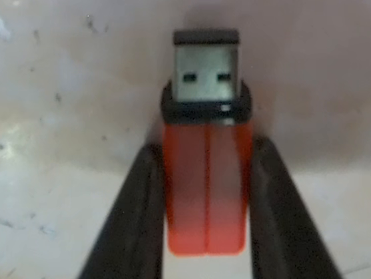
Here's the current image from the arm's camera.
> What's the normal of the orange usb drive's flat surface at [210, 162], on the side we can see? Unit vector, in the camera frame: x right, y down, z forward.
(0.05, 0.60, -0.80)
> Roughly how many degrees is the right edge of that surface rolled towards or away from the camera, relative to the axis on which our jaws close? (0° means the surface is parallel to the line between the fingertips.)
Away from the camera by 5°
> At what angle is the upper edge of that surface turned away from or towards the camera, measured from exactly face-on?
Towards the camera by 39°
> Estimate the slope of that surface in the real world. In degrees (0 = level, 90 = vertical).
13°
